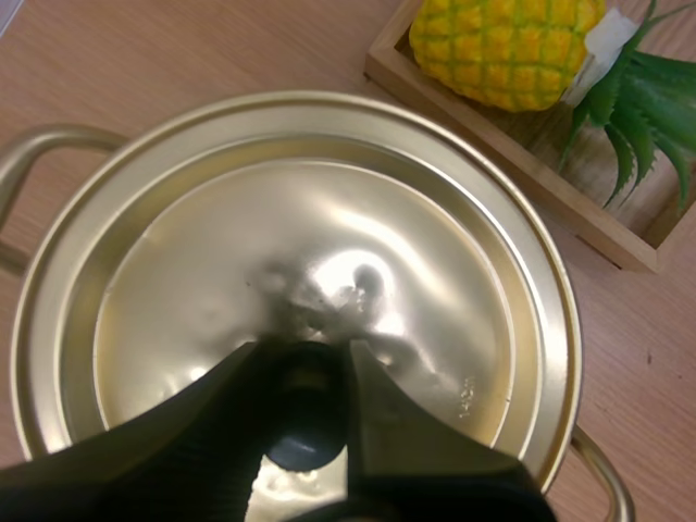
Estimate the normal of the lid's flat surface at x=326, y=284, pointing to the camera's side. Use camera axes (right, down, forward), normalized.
(0.02, 0.06, -1.00)
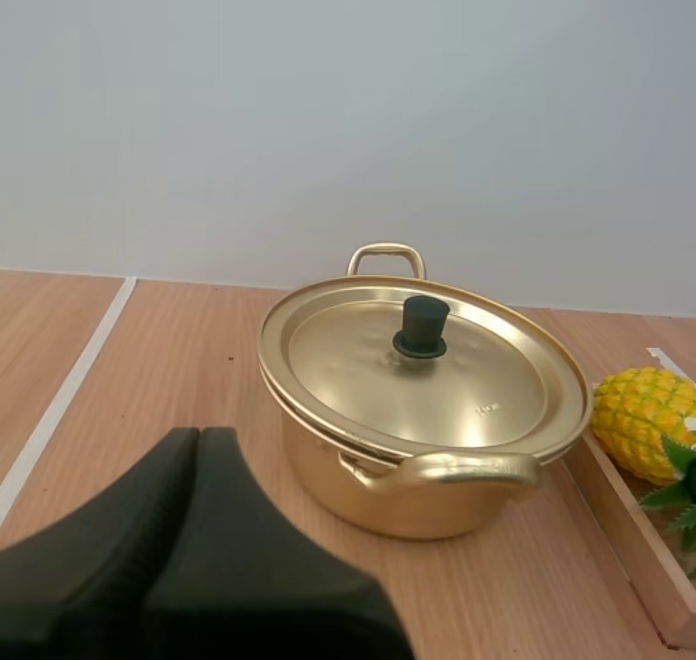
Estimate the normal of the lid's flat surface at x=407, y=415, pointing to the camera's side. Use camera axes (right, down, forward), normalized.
(0.13, -0.86, -0.48)
